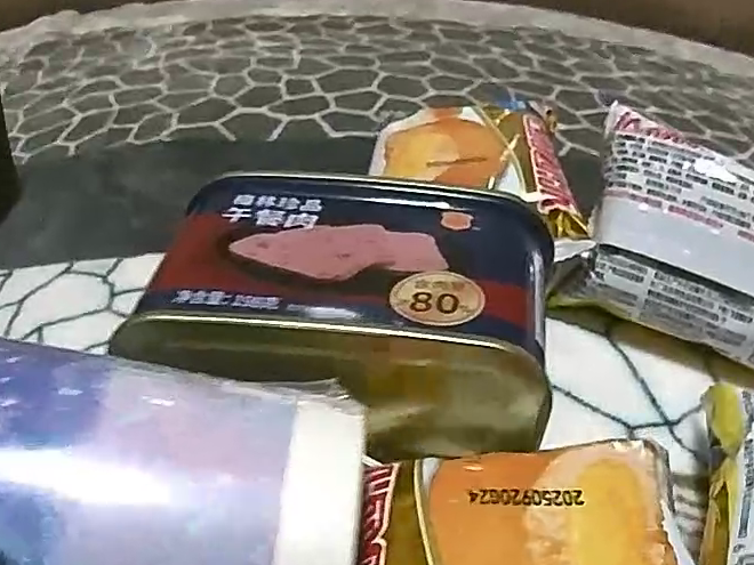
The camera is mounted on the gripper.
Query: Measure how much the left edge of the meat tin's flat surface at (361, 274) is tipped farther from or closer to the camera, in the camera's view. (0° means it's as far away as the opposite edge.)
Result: Closer to the camera by 3 deg.
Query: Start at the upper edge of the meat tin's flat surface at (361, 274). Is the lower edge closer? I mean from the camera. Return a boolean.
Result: True
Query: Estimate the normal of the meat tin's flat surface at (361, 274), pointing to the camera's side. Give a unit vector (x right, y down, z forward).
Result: x=0.04, y=-0.80, z=-0.60
